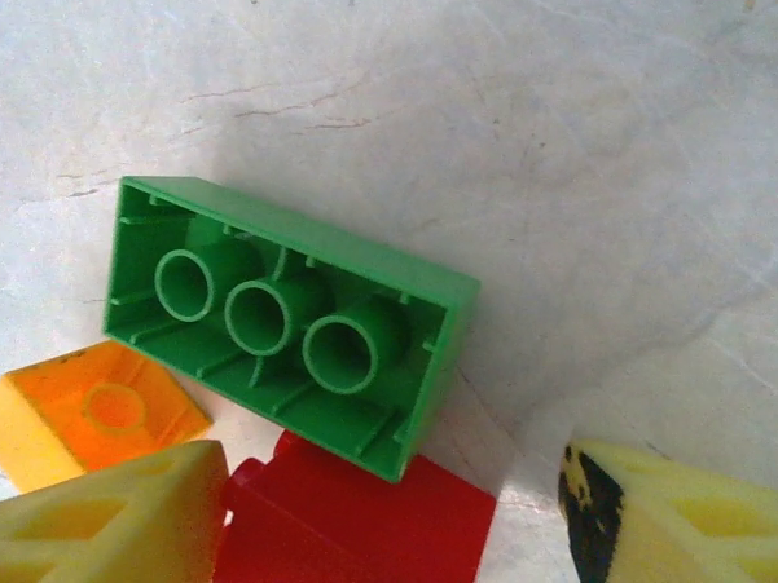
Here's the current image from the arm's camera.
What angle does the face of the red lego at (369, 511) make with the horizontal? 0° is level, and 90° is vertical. 84 degrees
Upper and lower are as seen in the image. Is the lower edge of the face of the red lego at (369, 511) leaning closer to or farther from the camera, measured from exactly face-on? Closer
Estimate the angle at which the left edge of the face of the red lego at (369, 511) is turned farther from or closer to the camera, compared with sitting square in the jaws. Closer by 21 degrees
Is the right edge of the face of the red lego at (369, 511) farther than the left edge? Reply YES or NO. YES
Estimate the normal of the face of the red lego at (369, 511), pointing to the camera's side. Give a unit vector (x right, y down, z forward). (0.35, -0.84, -0.42)
